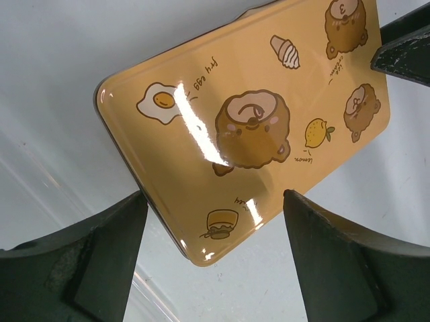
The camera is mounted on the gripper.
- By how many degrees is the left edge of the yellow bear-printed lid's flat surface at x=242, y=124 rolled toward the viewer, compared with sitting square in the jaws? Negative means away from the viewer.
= 25
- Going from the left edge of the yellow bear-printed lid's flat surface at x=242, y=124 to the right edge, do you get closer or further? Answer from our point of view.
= further
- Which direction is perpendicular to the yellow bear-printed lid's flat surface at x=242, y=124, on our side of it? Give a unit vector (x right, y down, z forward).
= (0.41, 0.19, -0.89)
